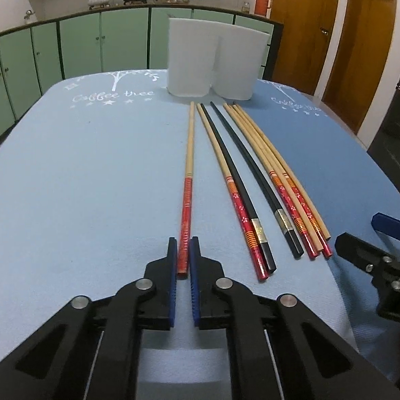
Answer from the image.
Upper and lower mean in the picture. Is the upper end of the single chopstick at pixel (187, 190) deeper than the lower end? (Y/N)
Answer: Y
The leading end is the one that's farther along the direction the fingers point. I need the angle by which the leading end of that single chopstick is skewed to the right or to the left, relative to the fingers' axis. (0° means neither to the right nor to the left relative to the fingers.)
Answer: 5° right
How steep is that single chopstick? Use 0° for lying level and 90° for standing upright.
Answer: 0°
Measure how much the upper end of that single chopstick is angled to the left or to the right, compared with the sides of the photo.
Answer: 4° right
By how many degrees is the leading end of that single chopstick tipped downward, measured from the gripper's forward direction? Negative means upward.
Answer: -32
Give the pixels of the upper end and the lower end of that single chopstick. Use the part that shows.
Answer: (192, 102) and (181, 278)
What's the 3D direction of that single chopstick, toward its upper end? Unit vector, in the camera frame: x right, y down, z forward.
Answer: [0.01, -0.76, 0.65]
